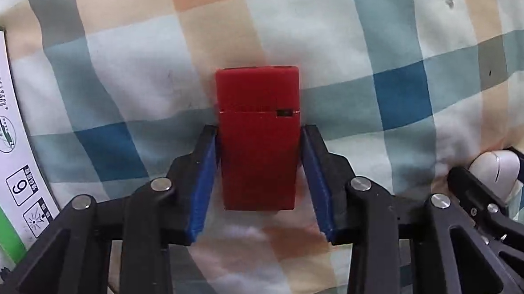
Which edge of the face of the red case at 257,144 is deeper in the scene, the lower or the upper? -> the lower edge
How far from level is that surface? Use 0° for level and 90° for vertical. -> 3°
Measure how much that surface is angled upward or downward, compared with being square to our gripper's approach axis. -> 11° upward
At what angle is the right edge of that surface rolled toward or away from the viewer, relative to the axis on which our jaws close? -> 1° toward the viewer
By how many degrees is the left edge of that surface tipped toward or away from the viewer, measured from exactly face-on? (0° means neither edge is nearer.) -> 0°
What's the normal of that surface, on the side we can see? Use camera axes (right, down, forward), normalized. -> (0.01, 0.39, -0.92)
